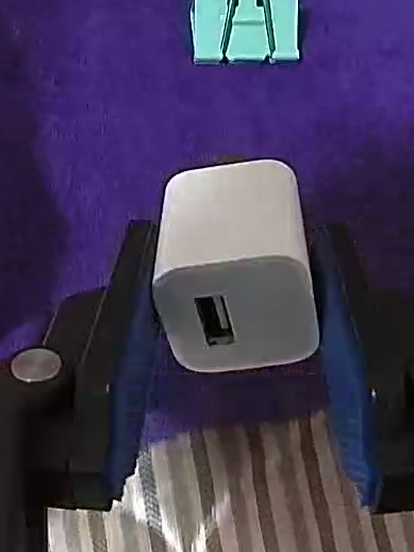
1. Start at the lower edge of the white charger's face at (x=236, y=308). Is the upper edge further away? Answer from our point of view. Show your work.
Normal (right, down, forward): (-0.01, 0.68, -0.74)
Result: no
